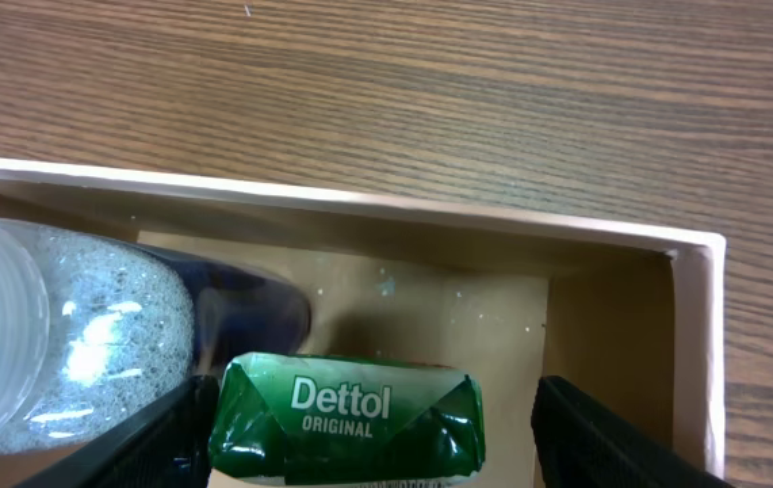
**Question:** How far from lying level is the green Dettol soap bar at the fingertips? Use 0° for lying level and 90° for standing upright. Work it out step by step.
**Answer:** Ends: left 213,419; right 483,424
Axis, right to left (right, down, forward): (-1.00, -0.03, -0.06)
Up: (-0.08, -0.14, -0.99)
Result: 8 degrees

